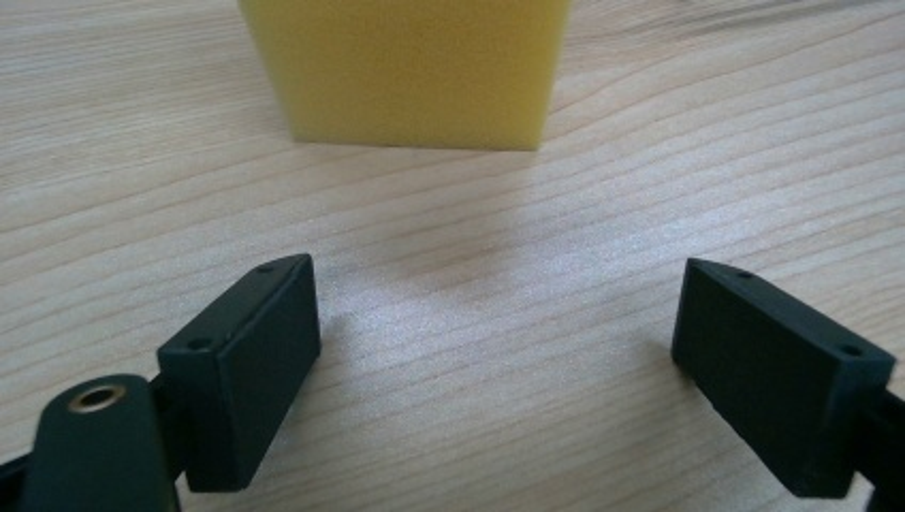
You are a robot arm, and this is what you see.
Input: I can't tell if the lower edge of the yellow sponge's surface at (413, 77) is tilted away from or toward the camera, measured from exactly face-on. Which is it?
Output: away from the camera
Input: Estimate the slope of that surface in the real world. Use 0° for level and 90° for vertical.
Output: 88 deg
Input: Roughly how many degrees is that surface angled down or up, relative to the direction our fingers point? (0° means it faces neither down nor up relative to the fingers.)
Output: 43 deg down
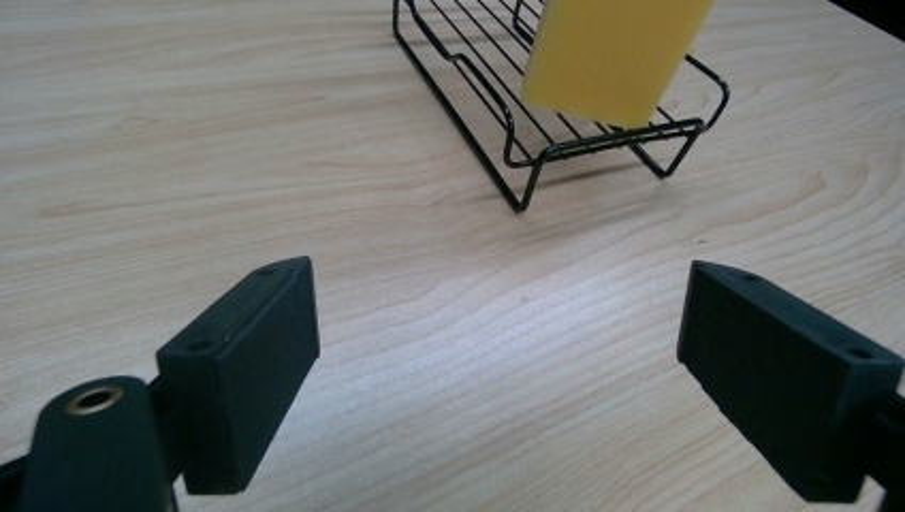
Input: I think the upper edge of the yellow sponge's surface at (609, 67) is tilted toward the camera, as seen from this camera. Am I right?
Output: yes
